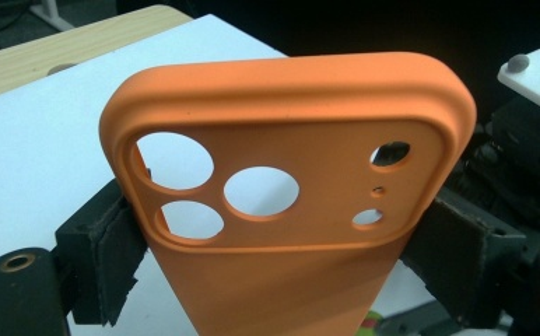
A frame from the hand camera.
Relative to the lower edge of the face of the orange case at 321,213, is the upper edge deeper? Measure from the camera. No
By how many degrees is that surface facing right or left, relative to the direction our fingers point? 2 degrees left
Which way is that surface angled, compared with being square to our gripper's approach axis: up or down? Down
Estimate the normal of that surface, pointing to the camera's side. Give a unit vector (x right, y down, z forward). (0.03, 0.65, -0.76)
